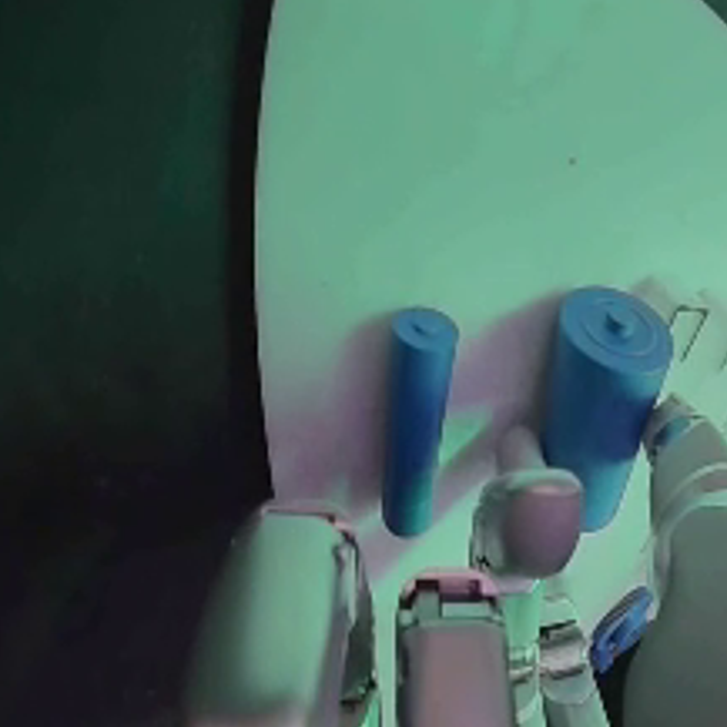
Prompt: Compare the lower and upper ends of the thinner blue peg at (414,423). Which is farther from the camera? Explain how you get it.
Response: Ends: upper (427,308); lower (406,538)
Axis, lower to upper (right, down, forward): (0.03, -0.83, -0.56)
Result: the lower end

